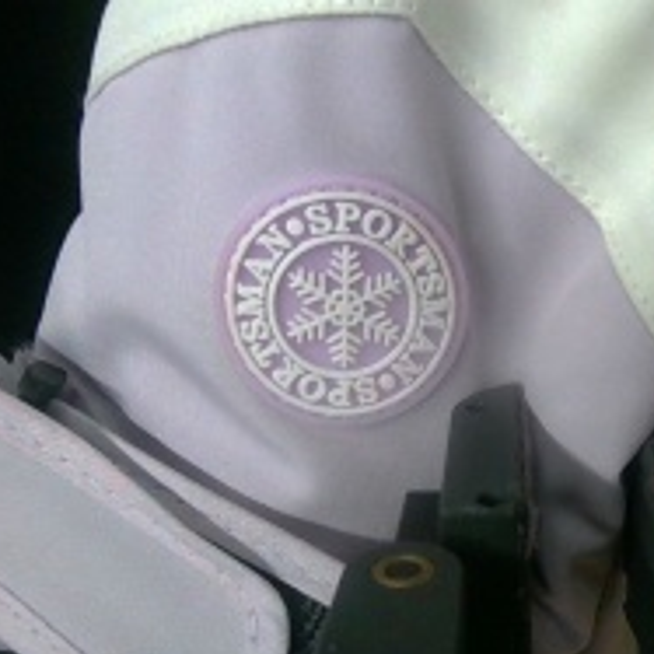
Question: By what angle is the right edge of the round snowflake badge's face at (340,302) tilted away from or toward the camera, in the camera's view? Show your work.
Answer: Normal (right, down, forward): [-0.17, 0.17, -0.97]
Result: 9° toward the camera.

